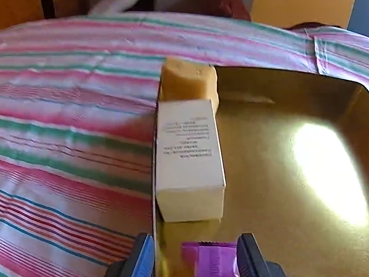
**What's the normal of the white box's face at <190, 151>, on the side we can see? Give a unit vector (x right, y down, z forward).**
[-0.02, -0.66, -0.75]

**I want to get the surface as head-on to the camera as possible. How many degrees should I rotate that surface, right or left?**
0°.

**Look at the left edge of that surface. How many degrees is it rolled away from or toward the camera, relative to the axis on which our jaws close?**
0°.

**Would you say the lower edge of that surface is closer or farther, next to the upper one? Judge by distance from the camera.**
Closer.

